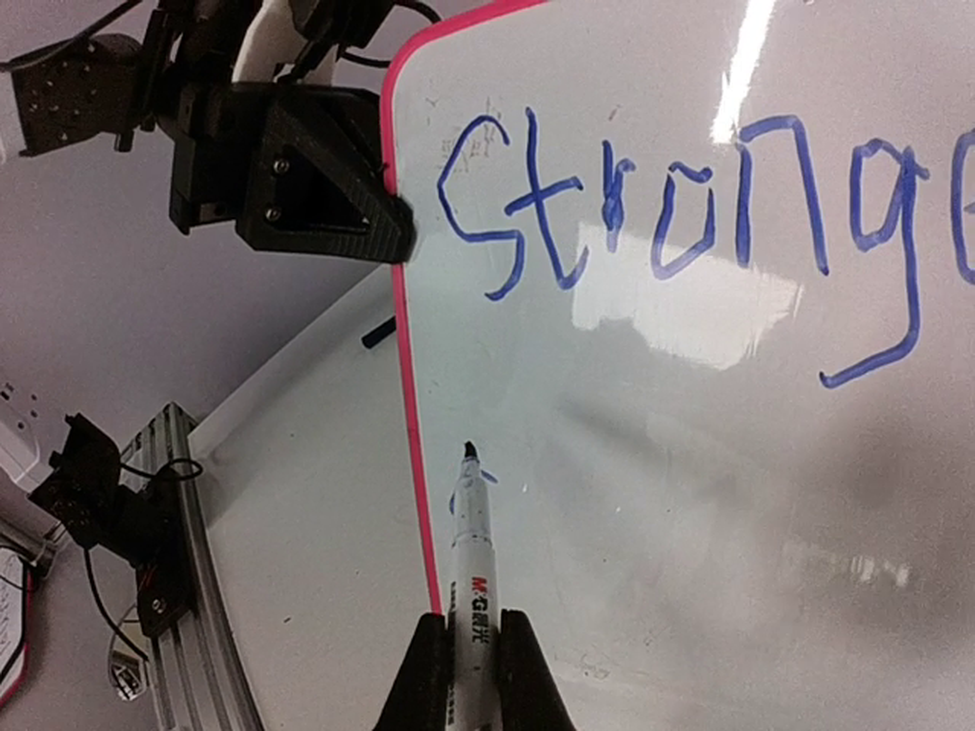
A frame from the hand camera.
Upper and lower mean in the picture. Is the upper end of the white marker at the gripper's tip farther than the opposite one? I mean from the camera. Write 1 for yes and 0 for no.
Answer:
1
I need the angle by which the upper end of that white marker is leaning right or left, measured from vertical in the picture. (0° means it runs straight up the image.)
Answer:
1° left
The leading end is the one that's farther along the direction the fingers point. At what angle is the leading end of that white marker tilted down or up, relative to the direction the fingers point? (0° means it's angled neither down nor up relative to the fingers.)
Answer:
0°
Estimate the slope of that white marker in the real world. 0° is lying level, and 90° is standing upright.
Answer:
17°
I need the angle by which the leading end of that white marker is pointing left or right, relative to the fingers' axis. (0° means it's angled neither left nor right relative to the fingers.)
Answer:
1° left
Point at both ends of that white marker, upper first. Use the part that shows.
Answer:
[470, 442] and [476, 730]
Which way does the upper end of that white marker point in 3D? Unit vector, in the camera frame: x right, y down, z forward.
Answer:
x=-0.04, y=-0.45, z=0.89
